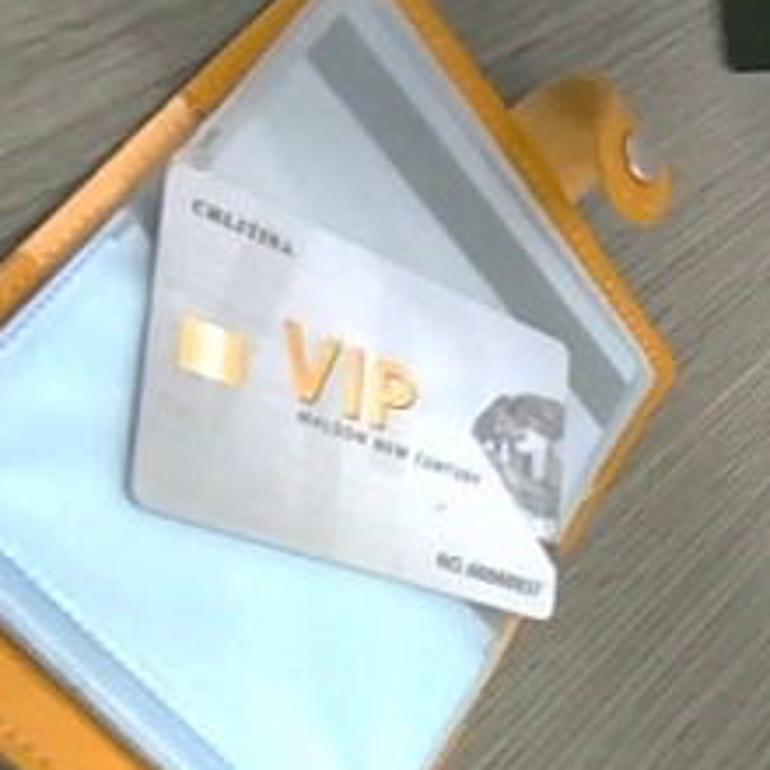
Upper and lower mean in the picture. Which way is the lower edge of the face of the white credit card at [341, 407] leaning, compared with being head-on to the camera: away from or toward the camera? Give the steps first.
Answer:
Normal (right, down, forward): x=0.63, y=-0.22, z=-0.75
Result: Toward
